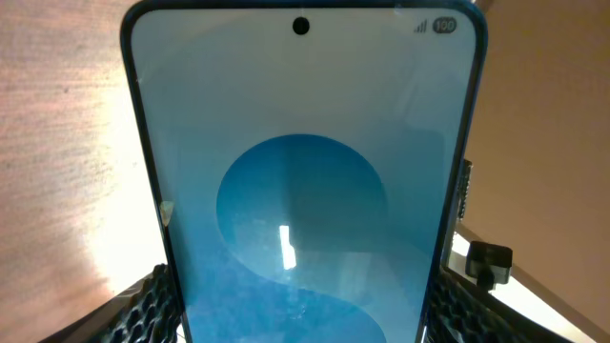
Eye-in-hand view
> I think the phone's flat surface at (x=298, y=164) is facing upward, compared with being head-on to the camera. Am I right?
No
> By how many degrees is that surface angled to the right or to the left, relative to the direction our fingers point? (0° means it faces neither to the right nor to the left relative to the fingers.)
2° to the left
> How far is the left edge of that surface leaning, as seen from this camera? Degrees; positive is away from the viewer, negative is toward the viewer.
3
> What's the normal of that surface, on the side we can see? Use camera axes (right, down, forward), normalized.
[-0.03, 0.36, -0.93]
